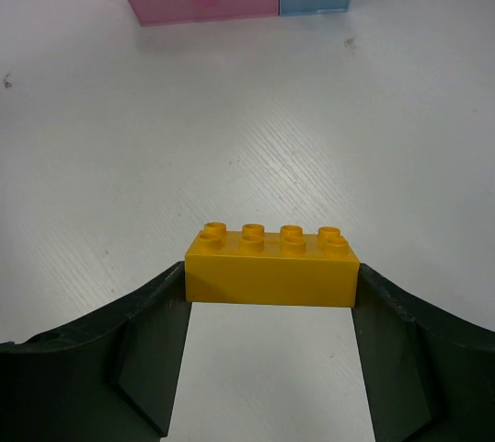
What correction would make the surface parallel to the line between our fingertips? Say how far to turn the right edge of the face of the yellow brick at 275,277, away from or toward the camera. turn it toward the camera by 2 deg
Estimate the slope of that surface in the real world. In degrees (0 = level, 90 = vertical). 28 deg
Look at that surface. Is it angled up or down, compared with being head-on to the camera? down
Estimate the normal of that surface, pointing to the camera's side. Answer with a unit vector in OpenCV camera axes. [-0.04, 0.25, -0.97]
